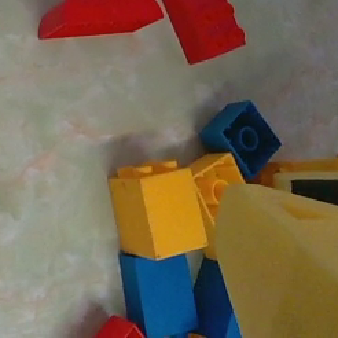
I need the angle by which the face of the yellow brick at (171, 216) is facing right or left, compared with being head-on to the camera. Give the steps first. Normal (right, down, forward): (0.57, -0.02, -0.82)
Result: Right by 35 degrees.
